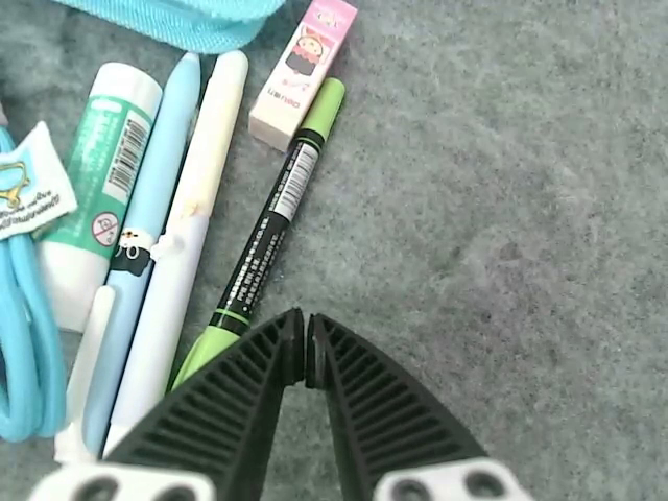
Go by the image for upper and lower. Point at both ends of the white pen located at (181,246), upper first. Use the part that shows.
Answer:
(234,49) and (124,457)
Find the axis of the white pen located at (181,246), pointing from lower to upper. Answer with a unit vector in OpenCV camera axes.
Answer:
x=0.17, y=-0.95, z=0.26
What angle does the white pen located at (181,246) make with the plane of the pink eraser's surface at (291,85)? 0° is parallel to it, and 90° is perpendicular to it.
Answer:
1°
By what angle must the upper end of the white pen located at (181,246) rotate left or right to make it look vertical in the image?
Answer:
Turn it 15° left
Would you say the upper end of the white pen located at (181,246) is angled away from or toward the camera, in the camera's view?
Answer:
Away from the camera
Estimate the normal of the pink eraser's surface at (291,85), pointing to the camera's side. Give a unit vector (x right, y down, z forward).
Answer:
x=0.20, y=-0.20, z=-0.96
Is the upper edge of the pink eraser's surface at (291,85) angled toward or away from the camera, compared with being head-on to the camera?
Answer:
Away from the camera
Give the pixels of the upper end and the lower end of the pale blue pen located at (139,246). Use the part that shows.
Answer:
(188,52) and (87,455)
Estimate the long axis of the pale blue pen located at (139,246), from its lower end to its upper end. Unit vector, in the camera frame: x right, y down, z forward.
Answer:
x=0.12, y=-0.95, z=0.28
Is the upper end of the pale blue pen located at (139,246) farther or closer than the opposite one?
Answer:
Farther
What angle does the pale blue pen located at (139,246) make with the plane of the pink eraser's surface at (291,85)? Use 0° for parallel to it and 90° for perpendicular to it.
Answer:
3°
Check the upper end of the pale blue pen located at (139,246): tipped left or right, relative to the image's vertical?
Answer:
Right
